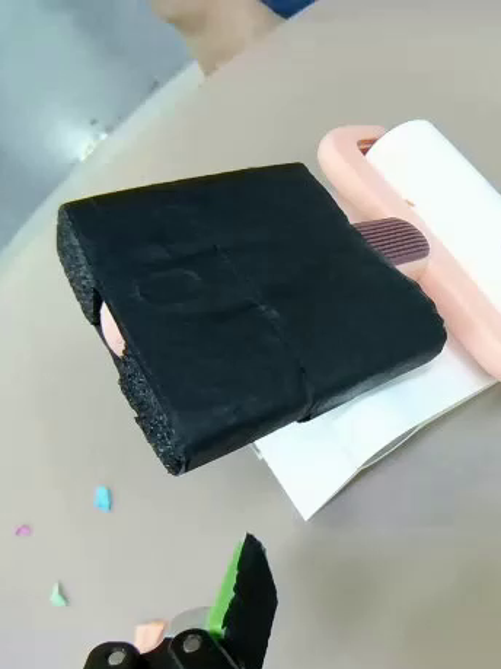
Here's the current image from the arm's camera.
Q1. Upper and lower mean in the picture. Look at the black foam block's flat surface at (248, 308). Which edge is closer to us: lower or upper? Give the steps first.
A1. Normal (right, down, forward): (0.23, -0.57, -0.79)
Result: lower

